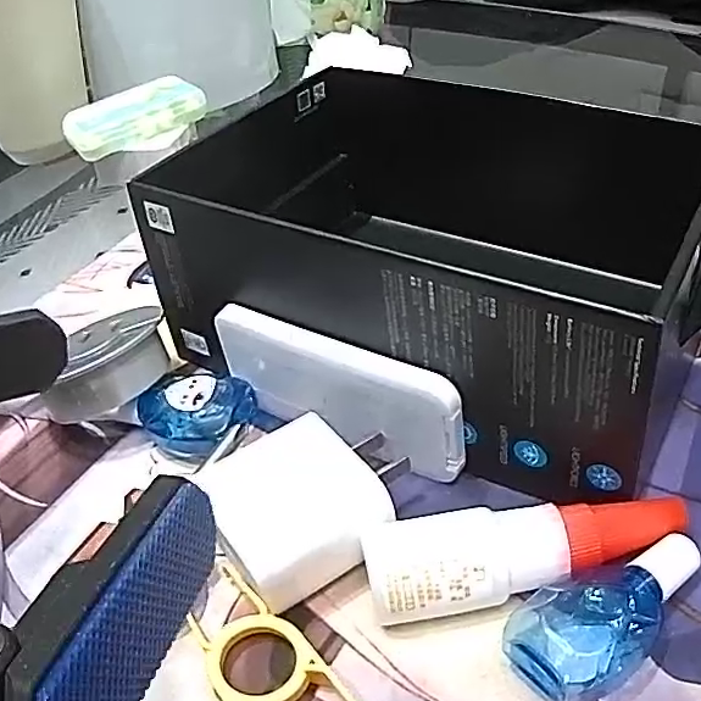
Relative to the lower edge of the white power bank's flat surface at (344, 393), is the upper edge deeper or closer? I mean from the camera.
closer

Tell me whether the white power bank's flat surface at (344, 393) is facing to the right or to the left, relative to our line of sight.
to the left

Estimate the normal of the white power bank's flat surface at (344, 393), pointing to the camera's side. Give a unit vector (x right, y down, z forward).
x=-0.56, y=0.57, z=-0.60

